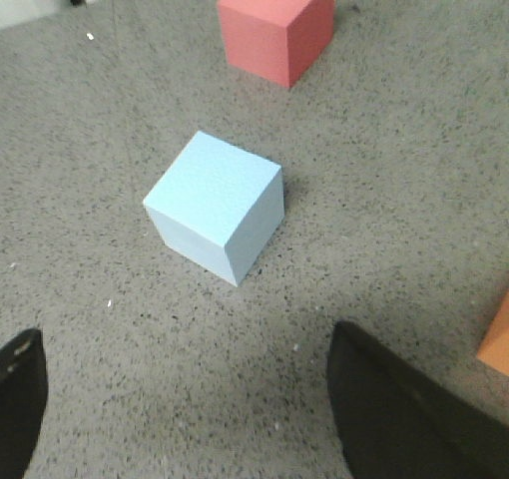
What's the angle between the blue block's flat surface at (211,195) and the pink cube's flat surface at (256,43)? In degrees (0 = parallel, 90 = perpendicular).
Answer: 89 degrees
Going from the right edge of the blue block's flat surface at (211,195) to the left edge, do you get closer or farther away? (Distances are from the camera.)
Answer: Farther away
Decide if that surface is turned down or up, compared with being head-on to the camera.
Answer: Up
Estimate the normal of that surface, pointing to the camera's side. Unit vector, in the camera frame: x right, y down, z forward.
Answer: [-0.10, -0.44, -0.89]
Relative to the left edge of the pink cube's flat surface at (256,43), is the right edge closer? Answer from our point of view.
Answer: Yes
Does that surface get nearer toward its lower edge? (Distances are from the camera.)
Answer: No
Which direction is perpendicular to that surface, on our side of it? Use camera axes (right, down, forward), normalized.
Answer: [-0.59, 0.75, -0.32]
